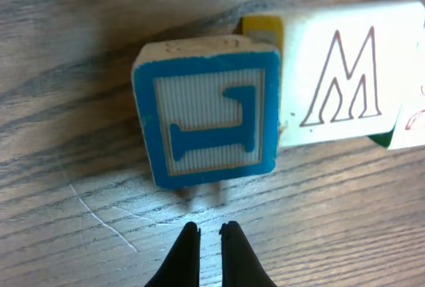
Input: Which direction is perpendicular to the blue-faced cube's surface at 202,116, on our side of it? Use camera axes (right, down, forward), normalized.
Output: [0.15, 0.46, -0.88]
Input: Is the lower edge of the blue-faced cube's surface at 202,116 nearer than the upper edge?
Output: No
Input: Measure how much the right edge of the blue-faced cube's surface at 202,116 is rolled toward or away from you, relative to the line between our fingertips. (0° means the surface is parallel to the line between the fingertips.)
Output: 8 degrees away from me
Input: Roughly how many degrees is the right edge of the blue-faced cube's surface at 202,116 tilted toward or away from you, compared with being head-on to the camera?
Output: 7 degrees away from me
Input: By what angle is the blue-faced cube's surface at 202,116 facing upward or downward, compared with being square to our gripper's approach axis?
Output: 1 degree downward
